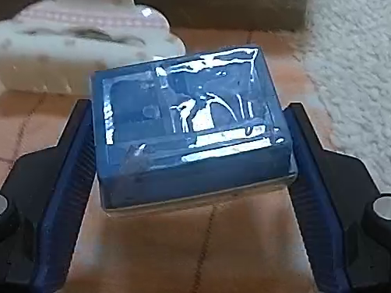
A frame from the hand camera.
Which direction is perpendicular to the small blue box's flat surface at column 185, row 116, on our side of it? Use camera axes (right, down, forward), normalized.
[-0.04, -0.43, -0.90]
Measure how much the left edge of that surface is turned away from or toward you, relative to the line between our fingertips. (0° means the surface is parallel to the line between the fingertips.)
3 degrees away
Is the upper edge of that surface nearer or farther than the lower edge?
farther
